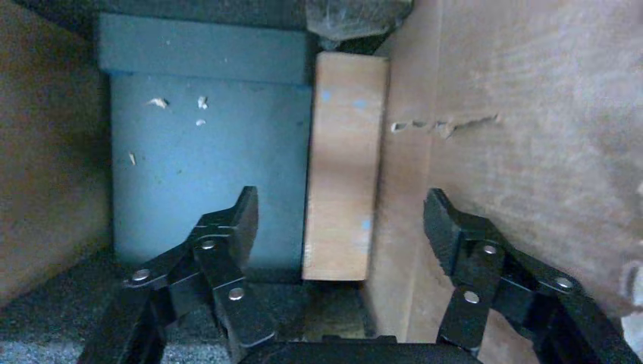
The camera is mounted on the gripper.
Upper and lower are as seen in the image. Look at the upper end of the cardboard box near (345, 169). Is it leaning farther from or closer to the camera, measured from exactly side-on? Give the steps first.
Ends: upper (353, 53); lower (337, 282)
Axis, lower to upper (right, down, forward): [0.06, -0.98, -0.19]
Result: Closer to the camera

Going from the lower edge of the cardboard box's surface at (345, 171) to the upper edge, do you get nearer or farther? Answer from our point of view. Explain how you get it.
Normal (right, down, forward): [0.09, 0.19, -0.98]
Result: Nearer

